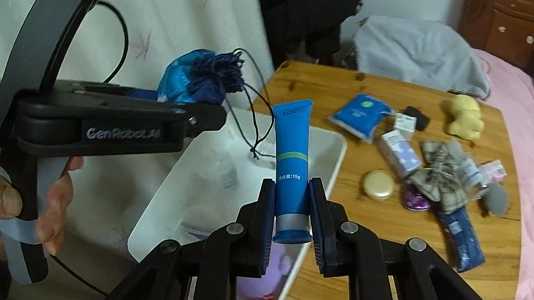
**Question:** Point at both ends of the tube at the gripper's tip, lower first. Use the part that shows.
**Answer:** 294,243 and 290,100

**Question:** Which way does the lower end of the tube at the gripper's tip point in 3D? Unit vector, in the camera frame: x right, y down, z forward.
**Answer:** [-0.05, 0.82, -0.56]

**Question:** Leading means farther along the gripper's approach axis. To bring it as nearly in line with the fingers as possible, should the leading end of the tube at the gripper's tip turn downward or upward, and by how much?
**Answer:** turn it downward by 35 degrees

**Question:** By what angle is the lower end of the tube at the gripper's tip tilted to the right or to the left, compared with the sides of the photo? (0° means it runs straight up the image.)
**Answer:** to the right by 1 degree

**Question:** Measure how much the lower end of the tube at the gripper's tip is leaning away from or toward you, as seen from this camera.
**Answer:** toward me by 32 degrees

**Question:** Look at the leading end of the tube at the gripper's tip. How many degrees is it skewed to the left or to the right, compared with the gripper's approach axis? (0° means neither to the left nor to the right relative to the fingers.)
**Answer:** to the left by 2 degrees

